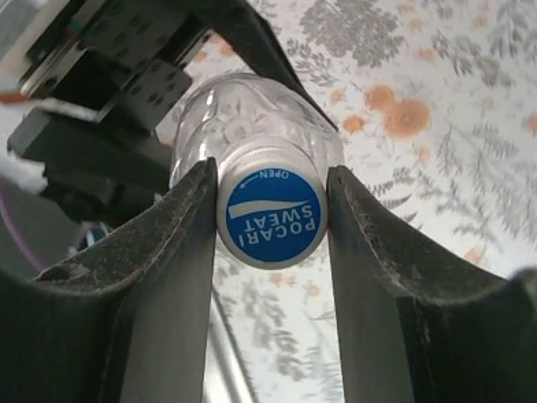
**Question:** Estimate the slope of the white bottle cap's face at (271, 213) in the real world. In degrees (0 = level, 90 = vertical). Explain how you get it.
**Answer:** Normal (right, down, forward): [0.00, 0.36, -0.93]
Up: [-0.48, -0.39, -0.79]
Result: 53°

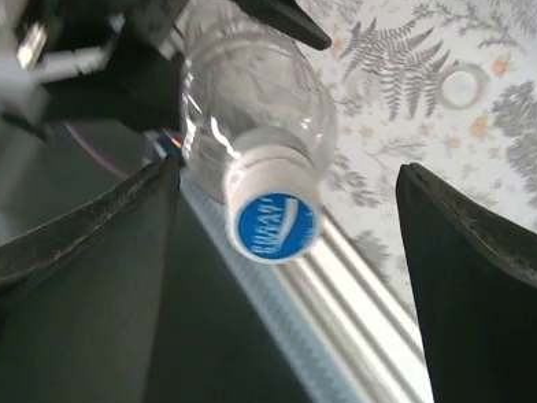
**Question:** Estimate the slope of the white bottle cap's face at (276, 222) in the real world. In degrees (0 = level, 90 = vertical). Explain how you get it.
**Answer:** Normal (right, down, forward): [-0.04, 0.54, -0.84]
Up: [-0.61, -0.08, -0.79]
Result: 50°

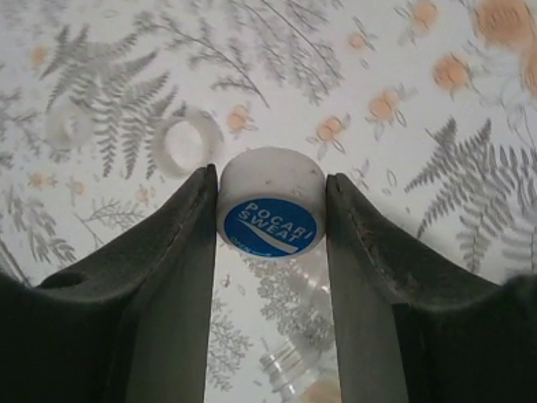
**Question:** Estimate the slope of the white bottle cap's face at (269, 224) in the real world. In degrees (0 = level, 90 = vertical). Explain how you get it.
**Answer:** Normal (right, down, forward): [-0.03, 0.71, -0.71]
Up: [-0.40, 0.13, -0.91]
Result: 42°

